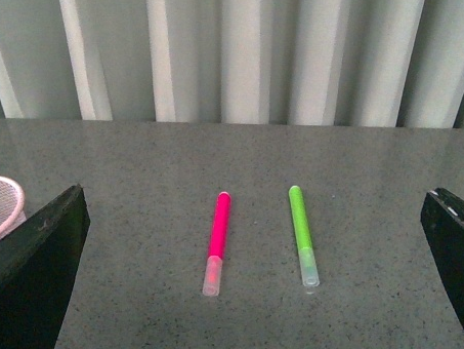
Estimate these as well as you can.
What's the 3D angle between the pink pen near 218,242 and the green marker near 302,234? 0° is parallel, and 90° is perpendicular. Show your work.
Ends: upper 225,192; lower 209,295
Axis, lower to upper (right, down, forward): [0.09, -0.63, 0.77]
Other ends: upper 294,186; lower 311,287
Other axis, lower to upper: [0.02, -0.62, 0.79]
Result: 4 degrees

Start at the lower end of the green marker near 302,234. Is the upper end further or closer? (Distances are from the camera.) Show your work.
Ends: upper 294,186; lower 311,287
Axis, lower to upper (right, down, forward): [0.02, -0.62, 0.79]
Result: further

